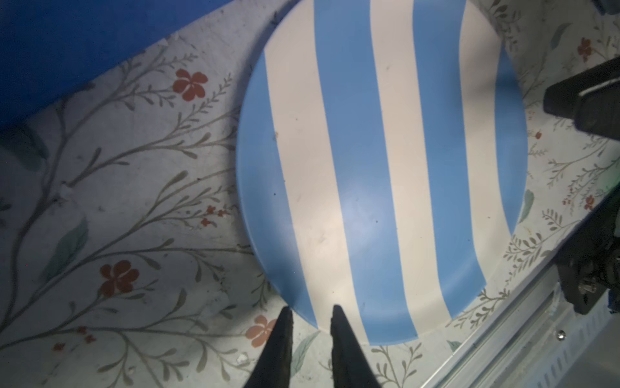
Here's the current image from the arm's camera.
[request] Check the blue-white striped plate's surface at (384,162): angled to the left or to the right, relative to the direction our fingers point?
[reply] to the right
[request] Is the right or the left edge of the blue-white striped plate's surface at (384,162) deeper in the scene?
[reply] the right edge
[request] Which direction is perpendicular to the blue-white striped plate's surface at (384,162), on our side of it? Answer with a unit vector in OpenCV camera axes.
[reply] x=0.30, y=0.09, z=-0.95
